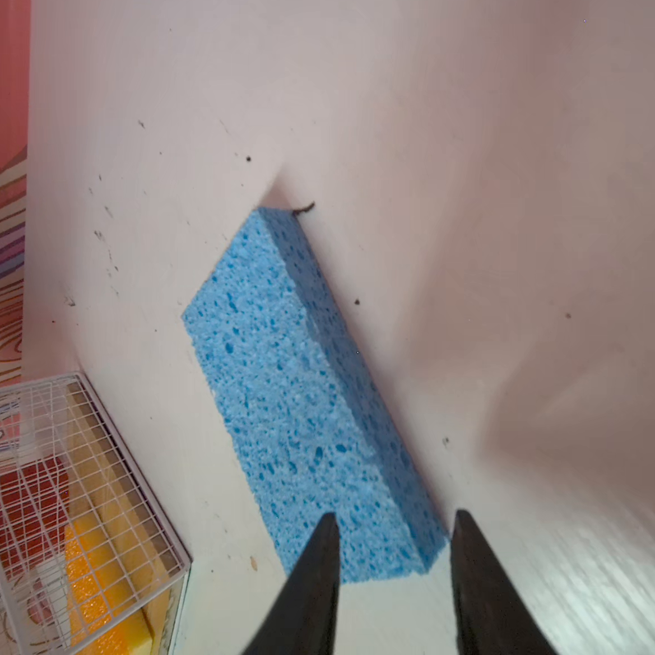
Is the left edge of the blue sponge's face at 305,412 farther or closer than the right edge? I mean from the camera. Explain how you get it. Normal (right, down, forward): [-0.71, 0.18, -0.68]
Result: farther
